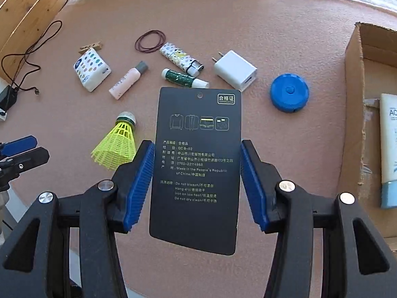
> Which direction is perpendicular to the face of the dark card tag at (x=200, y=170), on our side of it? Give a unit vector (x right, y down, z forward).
[-0.13, -0.12, -0.98]
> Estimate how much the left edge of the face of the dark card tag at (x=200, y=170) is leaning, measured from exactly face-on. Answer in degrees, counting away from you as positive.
7
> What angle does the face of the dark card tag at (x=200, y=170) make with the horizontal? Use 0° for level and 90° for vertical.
9°.
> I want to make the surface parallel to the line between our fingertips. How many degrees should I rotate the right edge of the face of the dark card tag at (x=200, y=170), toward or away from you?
Turn it 8° away from me.
